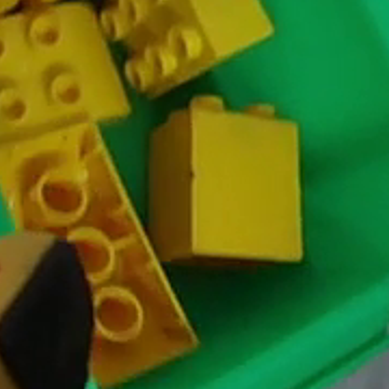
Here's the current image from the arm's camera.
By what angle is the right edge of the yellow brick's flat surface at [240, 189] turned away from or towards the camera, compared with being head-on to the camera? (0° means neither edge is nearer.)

27° away

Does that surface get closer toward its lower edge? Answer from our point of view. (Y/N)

Y

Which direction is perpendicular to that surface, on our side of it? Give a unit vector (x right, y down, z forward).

x=0.41, y=-0.15, z=-0.90

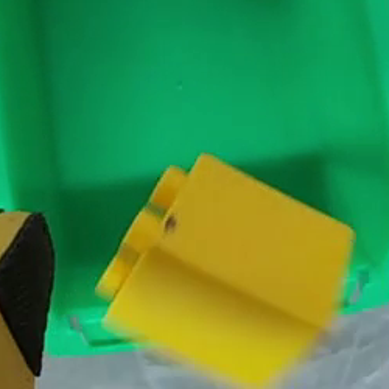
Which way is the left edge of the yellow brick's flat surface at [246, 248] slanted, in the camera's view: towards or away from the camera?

towards

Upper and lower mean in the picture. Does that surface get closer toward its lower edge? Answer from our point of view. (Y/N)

Y

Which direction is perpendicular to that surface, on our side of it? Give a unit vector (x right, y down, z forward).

x=0.19, y=-0.30, z=-0.94

